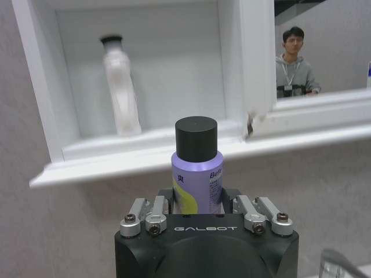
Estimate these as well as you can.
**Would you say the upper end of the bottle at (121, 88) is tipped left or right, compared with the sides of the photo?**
Left

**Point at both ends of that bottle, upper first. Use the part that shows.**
(112, 35) and (130, 135)

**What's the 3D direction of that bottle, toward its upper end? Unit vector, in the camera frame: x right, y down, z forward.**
[-0.12, -0.97, -0.21]

